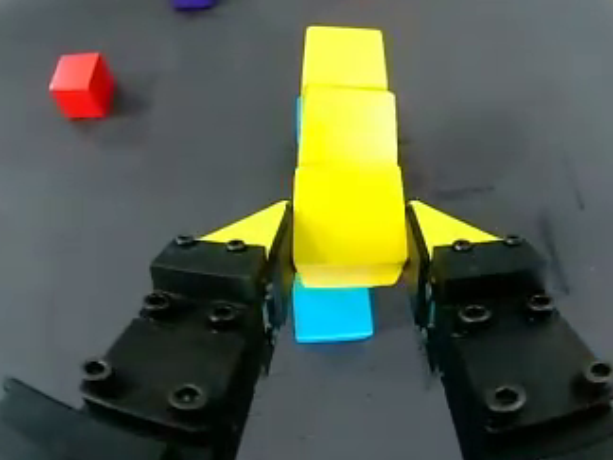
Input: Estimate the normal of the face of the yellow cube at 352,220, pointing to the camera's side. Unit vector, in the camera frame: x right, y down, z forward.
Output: (-0.06, -0.39, -0.92)
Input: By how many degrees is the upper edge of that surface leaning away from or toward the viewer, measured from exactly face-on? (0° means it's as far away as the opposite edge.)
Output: 24 degrees away from the viewer
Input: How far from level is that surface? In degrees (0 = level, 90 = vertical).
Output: 4 degrees
